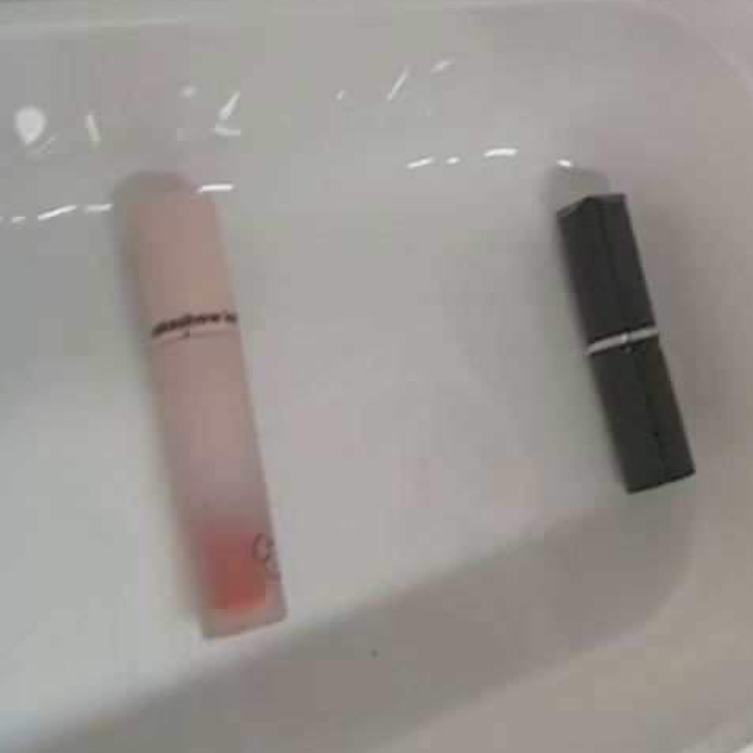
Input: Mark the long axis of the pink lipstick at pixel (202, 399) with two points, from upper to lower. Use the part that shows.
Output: (164, 169) and (241, 632)
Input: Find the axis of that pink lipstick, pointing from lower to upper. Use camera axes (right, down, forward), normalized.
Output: x=-0.20, y=-0.97, z=0.16
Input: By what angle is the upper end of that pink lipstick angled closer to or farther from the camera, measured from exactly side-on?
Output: 11 deg farther from the camera
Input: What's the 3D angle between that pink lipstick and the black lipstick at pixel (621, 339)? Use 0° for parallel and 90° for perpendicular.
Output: 8 deg
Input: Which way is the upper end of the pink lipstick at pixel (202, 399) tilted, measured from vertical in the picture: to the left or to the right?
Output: To the left
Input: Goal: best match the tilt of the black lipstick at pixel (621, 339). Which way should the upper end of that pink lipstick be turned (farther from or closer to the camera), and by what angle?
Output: Turn it 7 deg closer to the camera
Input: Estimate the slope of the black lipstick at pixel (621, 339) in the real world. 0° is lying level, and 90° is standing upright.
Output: 3 deg
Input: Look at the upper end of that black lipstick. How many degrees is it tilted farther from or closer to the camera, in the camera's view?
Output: 1 deg farther from the camera
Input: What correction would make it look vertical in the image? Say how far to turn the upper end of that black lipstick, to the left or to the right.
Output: Turn it 14 deg to the right
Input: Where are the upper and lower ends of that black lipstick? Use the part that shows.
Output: (584, 194) and (660, 487)
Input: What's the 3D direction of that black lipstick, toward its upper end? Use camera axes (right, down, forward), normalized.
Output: x=-0.25, y=-0.97, z=0.04
